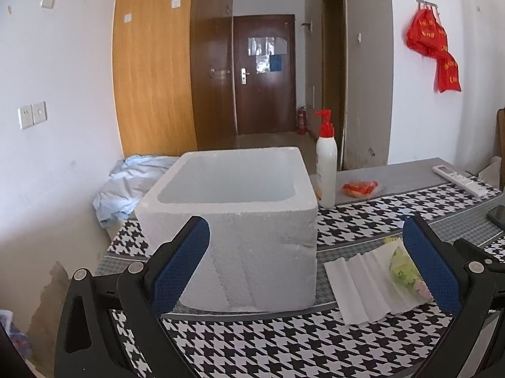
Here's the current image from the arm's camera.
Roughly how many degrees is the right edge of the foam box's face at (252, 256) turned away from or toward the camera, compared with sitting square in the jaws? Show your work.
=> Normal (right, down, forward): [-0.07, 0.46, -0.88]
Line between the fingertips: [0.98, 0.02, -0.21]
Result: away from the camera by 8 degrees
